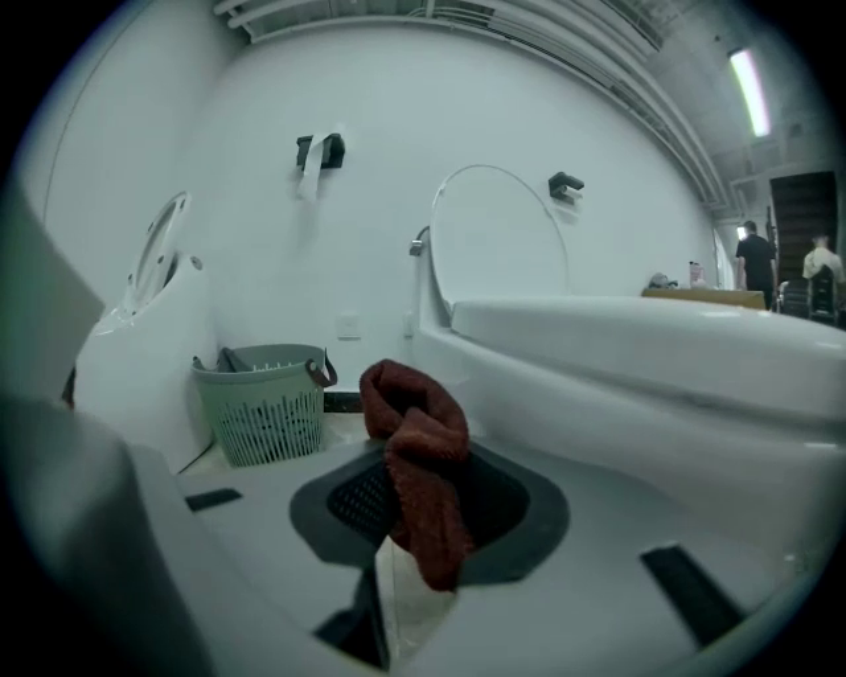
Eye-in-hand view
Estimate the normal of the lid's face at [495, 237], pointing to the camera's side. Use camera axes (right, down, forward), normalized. (0.13, -0.09, -0.99)
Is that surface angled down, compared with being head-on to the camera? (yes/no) no
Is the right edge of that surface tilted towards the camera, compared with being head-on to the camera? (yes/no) no
